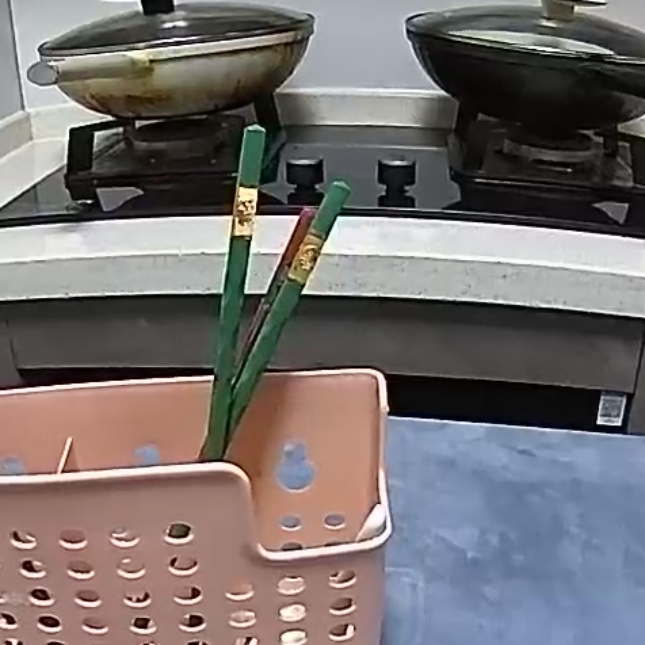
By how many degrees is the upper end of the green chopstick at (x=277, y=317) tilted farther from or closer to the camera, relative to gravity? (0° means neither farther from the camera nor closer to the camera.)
farther by 17 degrees

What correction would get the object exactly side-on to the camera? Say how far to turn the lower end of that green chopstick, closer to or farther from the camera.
turn it closer to the camera by 7 degrees

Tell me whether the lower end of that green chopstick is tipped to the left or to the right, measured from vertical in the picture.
left

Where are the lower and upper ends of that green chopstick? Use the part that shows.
(x=214, y=455) and (x=342, y=181)

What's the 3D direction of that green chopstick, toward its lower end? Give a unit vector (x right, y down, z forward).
[-0.43, 0.90, 0.10]

